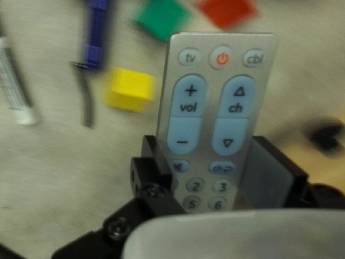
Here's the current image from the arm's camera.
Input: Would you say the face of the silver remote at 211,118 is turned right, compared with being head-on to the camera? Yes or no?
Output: yes
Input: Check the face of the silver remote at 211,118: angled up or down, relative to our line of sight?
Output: down
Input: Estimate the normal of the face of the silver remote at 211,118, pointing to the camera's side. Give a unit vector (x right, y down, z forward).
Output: [0.23, 0.37, -0.90]
